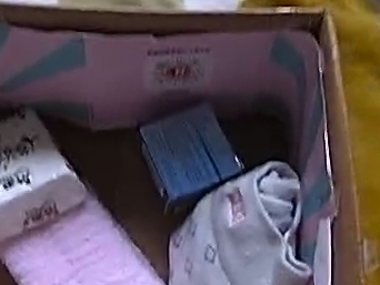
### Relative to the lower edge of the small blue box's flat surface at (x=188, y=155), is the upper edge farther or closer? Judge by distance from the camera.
farther

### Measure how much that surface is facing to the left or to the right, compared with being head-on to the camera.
0°

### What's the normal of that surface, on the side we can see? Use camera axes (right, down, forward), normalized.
x=0.00, y=-0.30, z=-0.95

